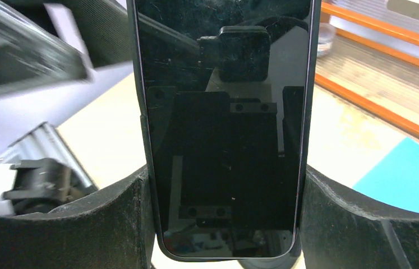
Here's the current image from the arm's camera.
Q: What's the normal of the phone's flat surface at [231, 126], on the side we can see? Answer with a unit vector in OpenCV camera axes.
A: (-0.07, 0.27, -0.96)
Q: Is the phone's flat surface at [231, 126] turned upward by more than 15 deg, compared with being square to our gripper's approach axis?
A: yes
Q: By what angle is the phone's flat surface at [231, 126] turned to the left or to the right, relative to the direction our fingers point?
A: right by 1 deg
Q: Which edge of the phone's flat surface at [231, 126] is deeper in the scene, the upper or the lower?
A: lower
